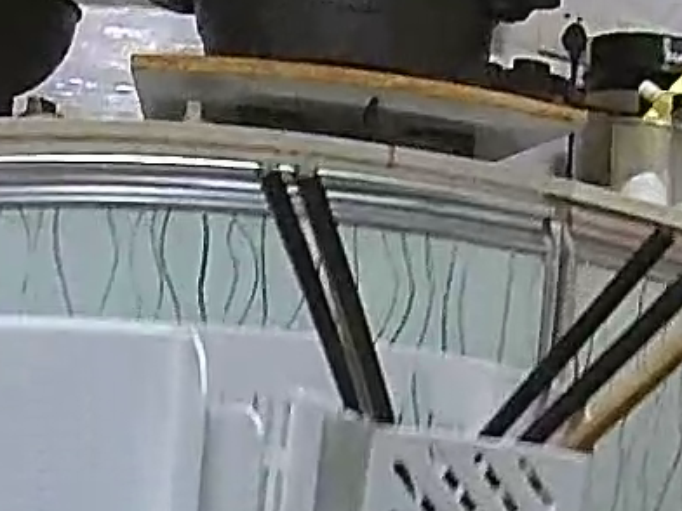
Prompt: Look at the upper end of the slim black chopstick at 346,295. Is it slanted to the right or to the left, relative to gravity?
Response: To the left.

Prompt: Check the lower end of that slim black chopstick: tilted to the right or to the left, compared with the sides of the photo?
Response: To the right.

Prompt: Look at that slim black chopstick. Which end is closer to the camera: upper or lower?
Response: The upper end.

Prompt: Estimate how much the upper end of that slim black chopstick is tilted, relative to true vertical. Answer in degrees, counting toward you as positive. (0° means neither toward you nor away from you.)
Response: 28

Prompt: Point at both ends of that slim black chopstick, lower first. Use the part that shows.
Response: 384,424 and 303,169

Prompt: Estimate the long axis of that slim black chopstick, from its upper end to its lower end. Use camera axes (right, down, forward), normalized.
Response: [0.24, 0.88, 0.40]

